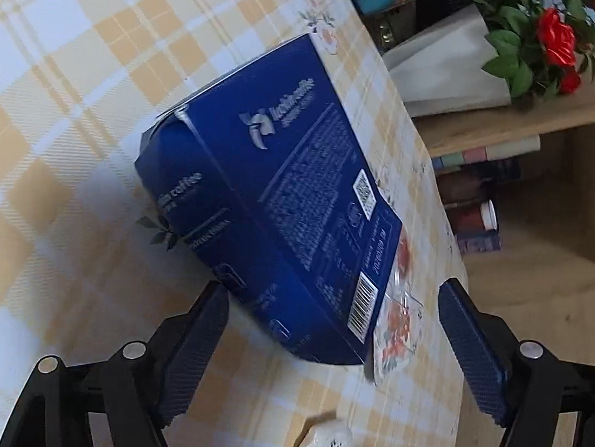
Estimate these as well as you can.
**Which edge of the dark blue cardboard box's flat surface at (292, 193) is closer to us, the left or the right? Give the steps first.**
Normal (right, down, forward): x=0.82, y=-0.12, z=-0.56
Result: the left edge

